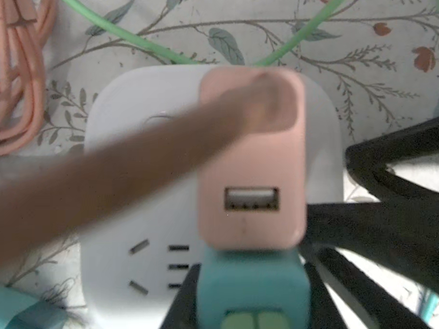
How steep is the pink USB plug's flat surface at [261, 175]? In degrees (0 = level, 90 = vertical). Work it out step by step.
Normal (right, down, forward): [-0.05, 0.18, -0.98]
Up: [-0.06, 0.14, -0.99]
Result: 2 degrees.

